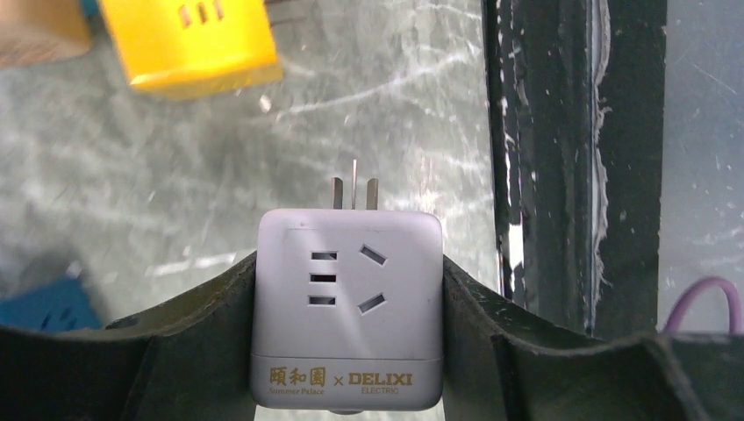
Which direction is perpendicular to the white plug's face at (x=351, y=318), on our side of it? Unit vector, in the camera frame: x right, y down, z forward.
x=0.03, y=-0.21, z=-0.98

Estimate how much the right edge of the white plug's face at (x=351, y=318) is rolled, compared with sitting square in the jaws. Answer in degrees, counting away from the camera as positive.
2

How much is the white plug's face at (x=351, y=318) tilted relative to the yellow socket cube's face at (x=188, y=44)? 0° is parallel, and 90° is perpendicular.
25°

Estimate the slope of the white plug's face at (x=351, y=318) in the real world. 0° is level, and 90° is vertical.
24°

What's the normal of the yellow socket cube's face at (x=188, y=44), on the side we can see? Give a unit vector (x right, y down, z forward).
x=0.19, y=0.20, z=-0.96

